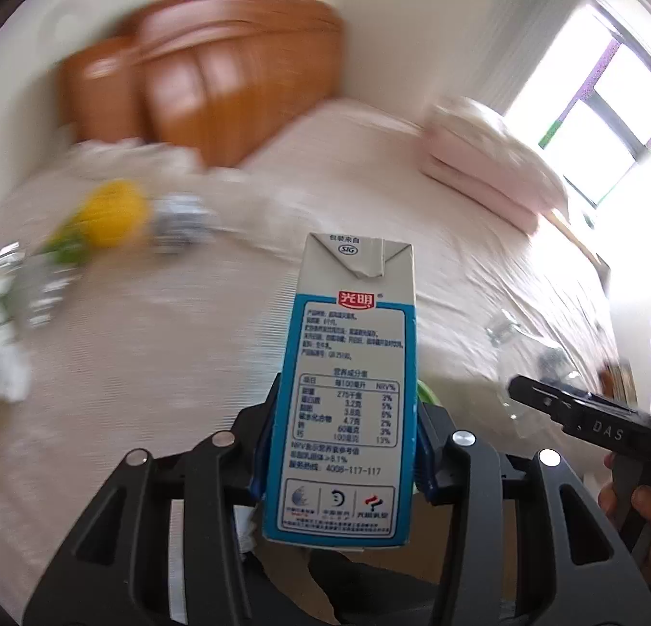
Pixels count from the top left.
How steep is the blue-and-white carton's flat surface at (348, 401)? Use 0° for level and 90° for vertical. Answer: 14°
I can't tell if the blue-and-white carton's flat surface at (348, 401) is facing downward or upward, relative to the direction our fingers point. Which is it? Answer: Up
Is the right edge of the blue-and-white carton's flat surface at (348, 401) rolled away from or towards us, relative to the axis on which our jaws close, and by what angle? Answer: 2° away
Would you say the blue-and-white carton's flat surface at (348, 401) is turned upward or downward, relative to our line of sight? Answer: Up
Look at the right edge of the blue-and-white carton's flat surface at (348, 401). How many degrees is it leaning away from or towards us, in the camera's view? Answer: 4° away
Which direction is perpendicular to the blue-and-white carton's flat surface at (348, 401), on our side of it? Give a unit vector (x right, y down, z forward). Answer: x=0.00, y=-0.47, z=-0.88
